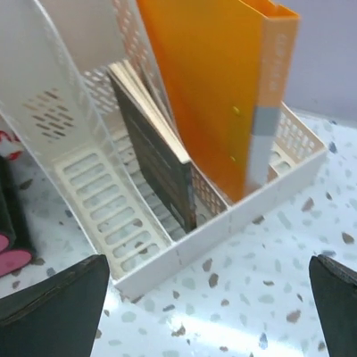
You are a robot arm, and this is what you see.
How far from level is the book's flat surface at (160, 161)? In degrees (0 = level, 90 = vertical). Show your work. Normal (right, down, forward): x=-0.82, y=0.52, z=-0.23
Up: x=-0.08, y=-0.51, z=-0.85
Result: 90°
